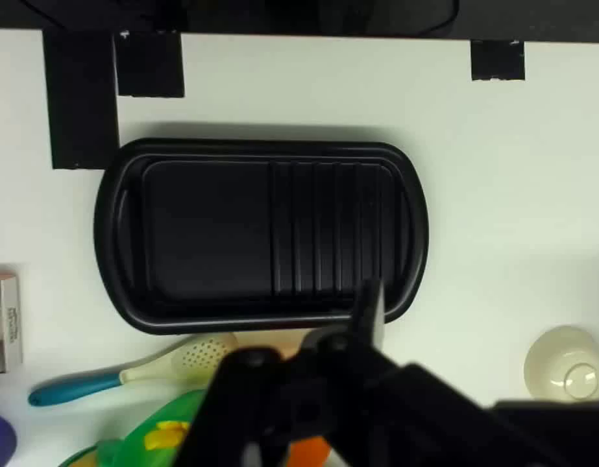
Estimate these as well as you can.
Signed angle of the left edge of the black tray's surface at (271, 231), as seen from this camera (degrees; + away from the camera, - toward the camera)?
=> 8
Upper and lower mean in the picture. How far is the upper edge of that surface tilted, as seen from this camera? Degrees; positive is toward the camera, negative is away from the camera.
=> 6
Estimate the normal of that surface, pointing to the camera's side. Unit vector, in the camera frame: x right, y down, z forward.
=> x=-0.08, y=0.12, z=-0.99
